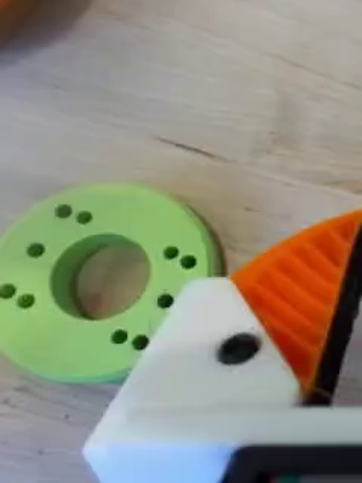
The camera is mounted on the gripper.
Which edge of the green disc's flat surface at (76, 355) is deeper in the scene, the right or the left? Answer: the left edge
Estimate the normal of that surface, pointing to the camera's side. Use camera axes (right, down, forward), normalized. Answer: (-0.25, -0.24, -0.94)
